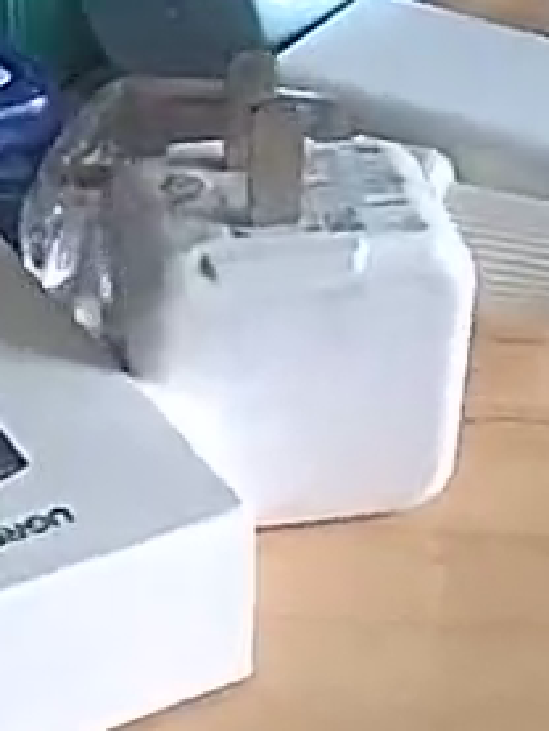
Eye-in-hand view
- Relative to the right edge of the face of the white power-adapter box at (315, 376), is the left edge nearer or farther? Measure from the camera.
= Nearer.
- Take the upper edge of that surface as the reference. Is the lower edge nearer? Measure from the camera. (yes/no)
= No.
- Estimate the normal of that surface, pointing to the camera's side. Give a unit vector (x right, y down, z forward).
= [0.29, 0.38, -0.88]
